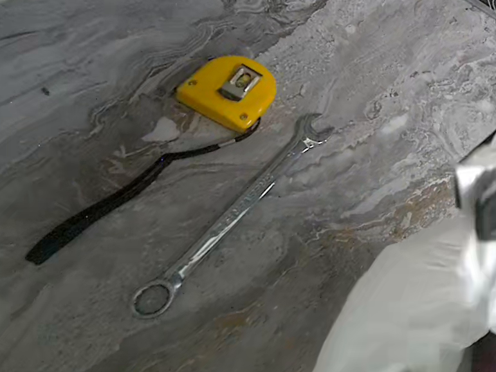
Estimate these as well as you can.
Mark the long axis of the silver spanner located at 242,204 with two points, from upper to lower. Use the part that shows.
323,118 and 136,316
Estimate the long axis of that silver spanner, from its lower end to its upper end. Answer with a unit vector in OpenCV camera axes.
[0.62, -0.74, 0.25]
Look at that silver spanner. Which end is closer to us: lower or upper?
the lower end
